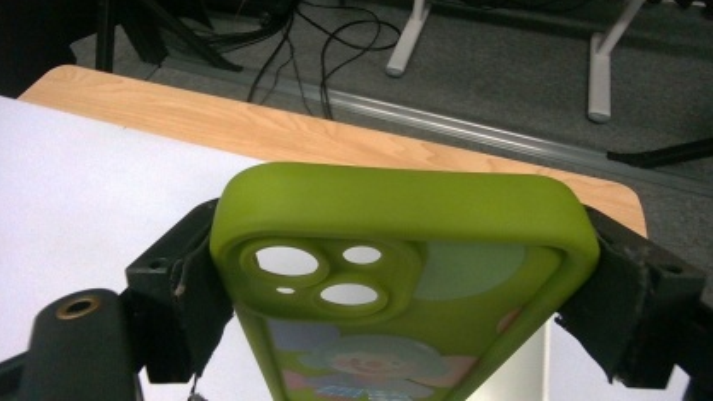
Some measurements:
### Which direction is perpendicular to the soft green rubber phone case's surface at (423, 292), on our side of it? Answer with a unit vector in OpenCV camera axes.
x=-0.01, y=0.72, z=-0.69

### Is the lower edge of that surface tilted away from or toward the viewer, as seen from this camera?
Away from the viewer

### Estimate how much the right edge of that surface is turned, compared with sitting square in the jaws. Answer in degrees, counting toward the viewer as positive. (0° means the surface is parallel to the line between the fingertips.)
1

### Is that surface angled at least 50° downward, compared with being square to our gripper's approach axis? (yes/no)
No

